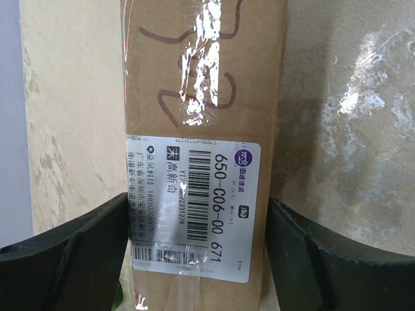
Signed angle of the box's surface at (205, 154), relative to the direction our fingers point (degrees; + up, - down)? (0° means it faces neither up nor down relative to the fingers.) 37
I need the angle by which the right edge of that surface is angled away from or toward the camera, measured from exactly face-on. 7° toward the camera
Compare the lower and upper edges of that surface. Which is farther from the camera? the lower edge
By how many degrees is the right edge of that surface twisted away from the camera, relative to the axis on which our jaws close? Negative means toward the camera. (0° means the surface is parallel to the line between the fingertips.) -6
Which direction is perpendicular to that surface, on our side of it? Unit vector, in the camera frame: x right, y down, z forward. [-0.11, 0.18, -0.98]
